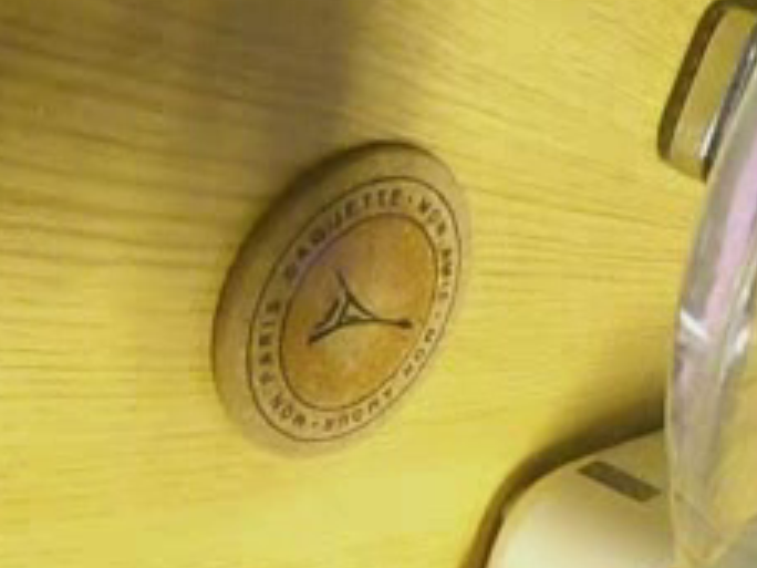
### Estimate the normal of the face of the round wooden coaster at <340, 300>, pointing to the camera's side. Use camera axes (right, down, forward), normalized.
(0.74, 0.31, -0.60)

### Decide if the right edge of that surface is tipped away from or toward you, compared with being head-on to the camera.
away

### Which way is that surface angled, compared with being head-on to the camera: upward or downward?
down

